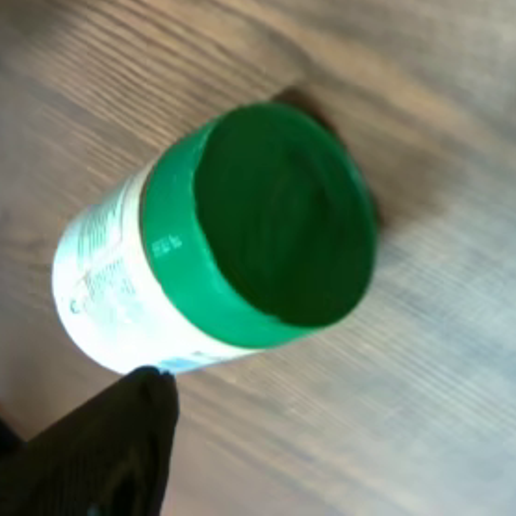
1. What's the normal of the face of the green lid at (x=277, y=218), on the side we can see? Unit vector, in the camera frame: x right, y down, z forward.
[0.57, -0.19, -0.80]
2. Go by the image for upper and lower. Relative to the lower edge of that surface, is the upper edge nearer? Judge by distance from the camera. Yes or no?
No
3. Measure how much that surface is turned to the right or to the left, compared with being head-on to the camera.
37° right
